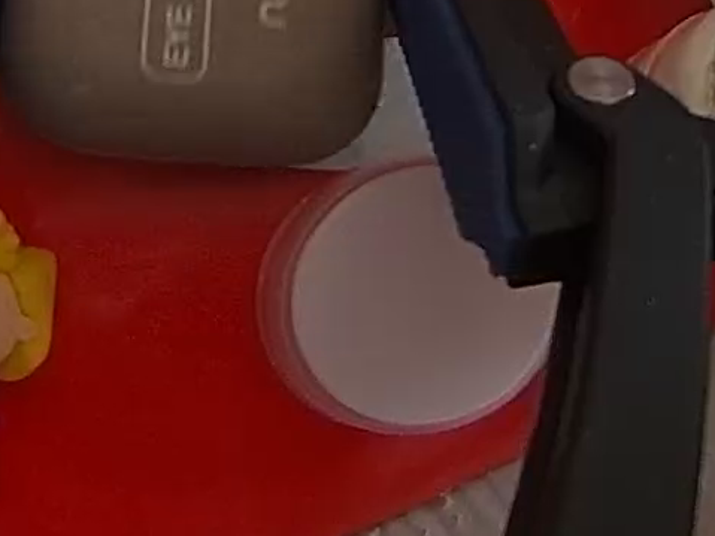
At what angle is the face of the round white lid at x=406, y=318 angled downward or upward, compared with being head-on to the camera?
downward by 8 degrees

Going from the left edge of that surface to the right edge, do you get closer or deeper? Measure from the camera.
deeper

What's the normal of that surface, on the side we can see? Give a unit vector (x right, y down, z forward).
(0.26, 0.08, -0.96)

